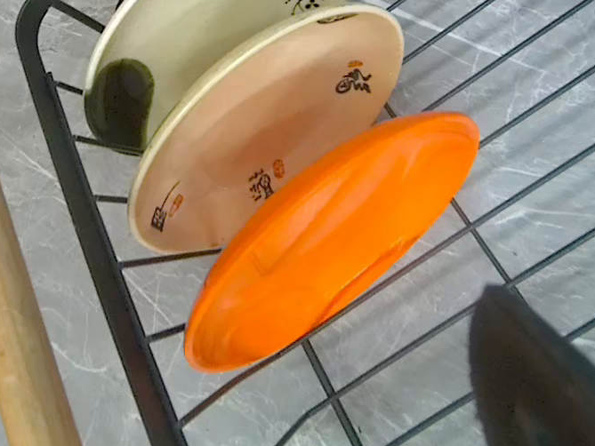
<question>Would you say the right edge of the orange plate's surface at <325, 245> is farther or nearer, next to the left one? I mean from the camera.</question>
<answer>farther</answer>
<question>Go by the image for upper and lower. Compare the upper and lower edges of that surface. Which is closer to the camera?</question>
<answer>the upper edge</answer>
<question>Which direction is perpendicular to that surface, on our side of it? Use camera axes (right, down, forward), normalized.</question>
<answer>x=0.54, y=0.72, z=-0.44</answer>
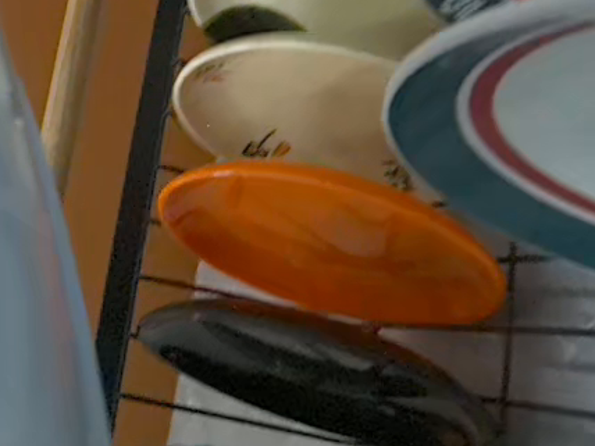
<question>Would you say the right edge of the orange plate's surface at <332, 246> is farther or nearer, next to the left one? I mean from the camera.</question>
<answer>nearer</answer>
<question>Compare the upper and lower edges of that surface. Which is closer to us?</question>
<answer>the upper edge</answer>
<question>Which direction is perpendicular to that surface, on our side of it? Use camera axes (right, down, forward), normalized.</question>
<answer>x=-0.28, y=0.84, z=-0.46</answer>
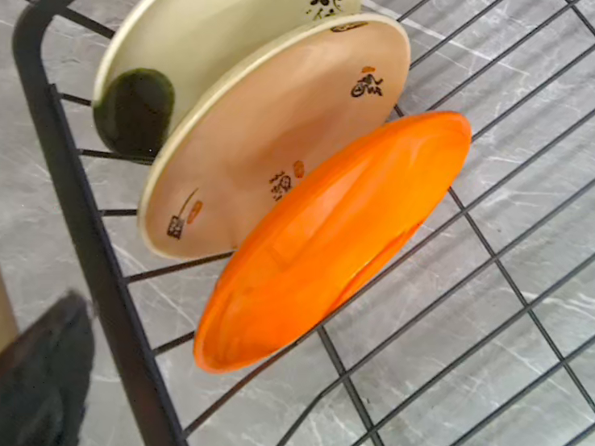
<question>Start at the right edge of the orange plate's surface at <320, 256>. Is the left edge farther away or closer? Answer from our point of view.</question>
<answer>closer</answer>
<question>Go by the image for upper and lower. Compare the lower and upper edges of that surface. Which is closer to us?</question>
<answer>the upper edge</answer>
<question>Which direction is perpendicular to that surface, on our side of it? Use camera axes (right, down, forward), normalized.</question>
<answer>x=0.52, y=0.69, z=-0.50</answer>
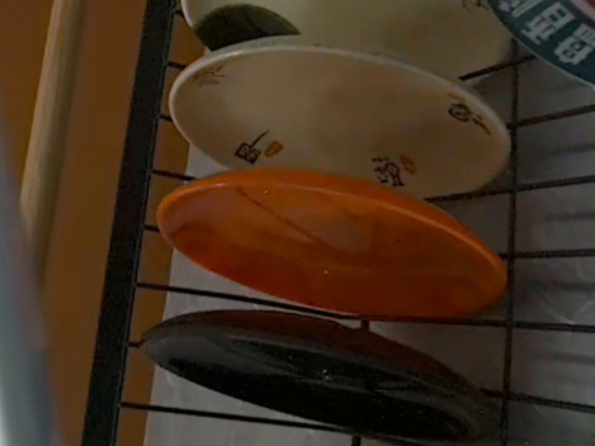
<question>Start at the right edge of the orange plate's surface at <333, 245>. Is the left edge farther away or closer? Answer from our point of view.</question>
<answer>farther away</answer>
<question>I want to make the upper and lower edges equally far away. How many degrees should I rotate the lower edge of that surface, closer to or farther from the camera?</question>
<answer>turn it closer to the camera by 64 degrees</answer>
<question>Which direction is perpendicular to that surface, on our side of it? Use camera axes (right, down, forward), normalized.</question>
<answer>x=-0.18, y=0.87, z=-0.45</answer>
